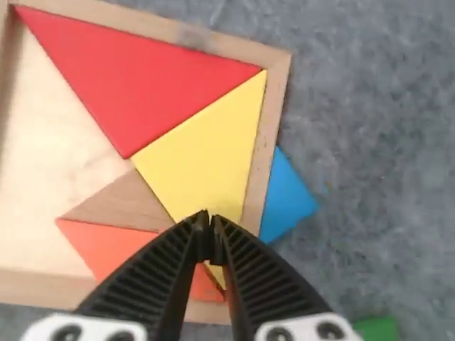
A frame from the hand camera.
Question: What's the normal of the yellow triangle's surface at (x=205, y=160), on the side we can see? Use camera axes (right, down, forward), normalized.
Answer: (0.18, 0.00, -0.98)

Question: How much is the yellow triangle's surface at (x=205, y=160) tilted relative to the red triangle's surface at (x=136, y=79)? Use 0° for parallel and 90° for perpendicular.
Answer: 1 deg

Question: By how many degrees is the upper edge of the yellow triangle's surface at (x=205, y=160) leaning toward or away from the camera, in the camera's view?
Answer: away by 1 deg

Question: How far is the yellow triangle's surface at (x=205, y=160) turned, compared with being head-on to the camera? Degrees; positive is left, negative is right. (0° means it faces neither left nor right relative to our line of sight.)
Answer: -6

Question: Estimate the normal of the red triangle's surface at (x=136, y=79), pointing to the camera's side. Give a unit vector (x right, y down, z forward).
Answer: (0.16, -0.01, -0.99)

